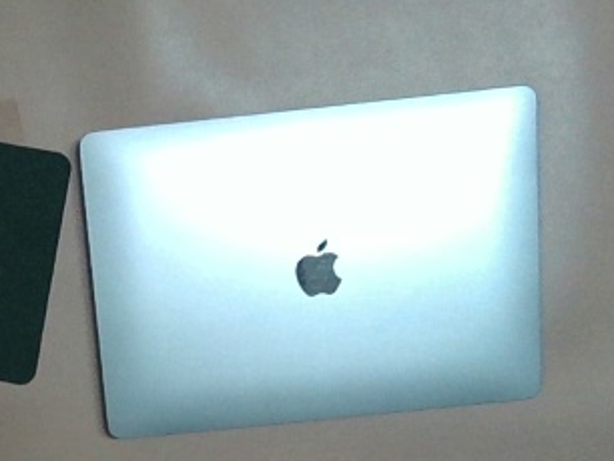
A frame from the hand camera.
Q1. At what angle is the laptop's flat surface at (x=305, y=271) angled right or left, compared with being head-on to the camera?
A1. 16 degrees right

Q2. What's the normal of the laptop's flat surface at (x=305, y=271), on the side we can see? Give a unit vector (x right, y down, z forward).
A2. x=0.27, y=-0.02, z=-0.96

